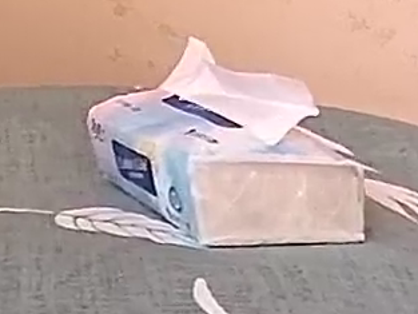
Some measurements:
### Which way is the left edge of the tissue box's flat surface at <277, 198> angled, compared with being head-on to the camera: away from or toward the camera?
Toward.

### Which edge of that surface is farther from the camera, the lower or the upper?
Lower.

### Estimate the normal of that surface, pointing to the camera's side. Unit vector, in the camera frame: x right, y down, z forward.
[0.44, 0.17, -0.88]

